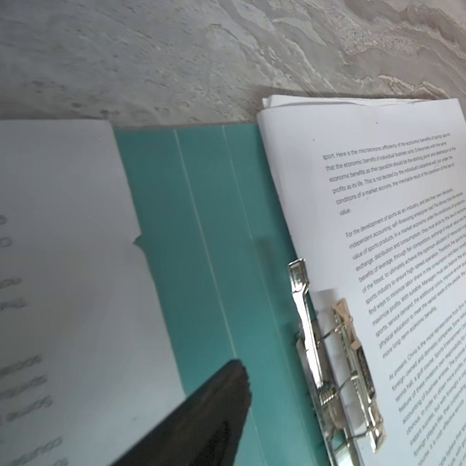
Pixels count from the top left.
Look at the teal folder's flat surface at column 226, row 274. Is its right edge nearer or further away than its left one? Further away
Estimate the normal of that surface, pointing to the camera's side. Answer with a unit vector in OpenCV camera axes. [0.27, -0.17, -0.95]
